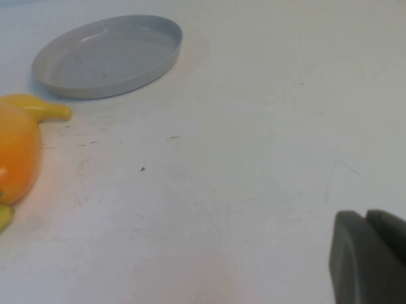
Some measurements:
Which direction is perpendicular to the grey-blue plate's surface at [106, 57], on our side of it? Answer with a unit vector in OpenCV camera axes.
x=-0.10, y=-0.74, z=-0.66
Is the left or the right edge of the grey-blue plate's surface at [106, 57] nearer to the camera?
right
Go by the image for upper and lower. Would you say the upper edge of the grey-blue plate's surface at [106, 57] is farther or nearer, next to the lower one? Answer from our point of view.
farther
